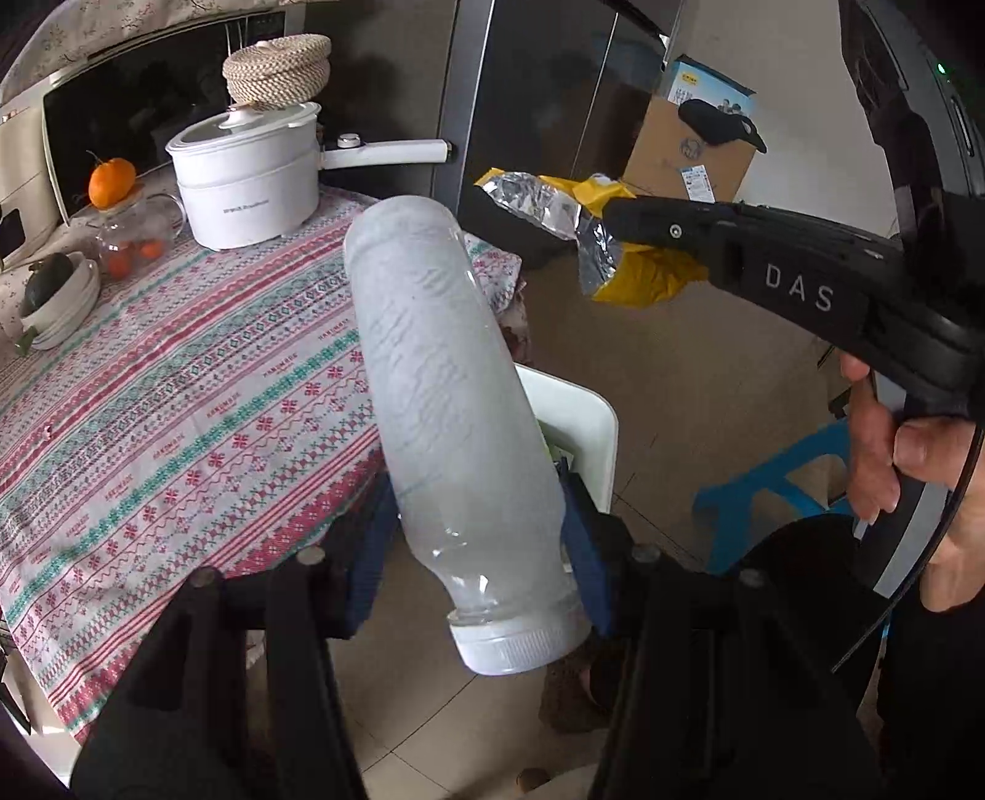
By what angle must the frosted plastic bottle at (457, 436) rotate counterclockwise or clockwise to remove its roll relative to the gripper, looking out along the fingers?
Turn it 21° clockwise
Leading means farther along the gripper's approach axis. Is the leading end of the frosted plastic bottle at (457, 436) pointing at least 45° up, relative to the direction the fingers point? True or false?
True
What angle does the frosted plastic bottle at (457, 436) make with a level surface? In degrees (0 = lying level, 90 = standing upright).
15°
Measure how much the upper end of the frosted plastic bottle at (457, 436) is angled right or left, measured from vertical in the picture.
17° left
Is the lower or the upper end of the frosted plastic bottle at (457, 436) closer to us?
Lower
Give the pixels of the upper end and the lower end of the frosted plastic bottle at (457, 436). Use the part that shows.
(388, 198) and (535, 669)
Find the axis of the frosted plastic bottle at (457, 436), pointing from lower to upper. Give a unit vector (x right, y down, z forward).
(-0.31, -0.91, 0.26)
